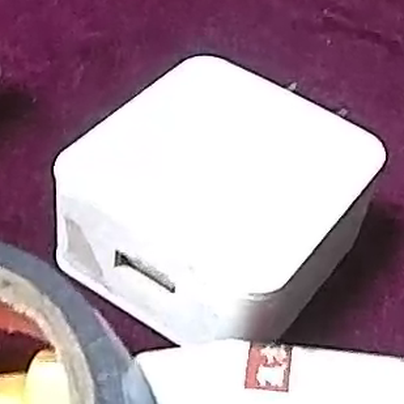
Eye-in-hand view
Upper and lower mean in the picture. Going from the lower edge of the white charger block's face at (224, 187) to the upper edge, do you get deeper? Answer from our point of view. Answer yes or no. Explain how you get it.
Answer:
Normal (right, down, forward): x=0.12, y=-0.69, z=-0.71
Result: Yes
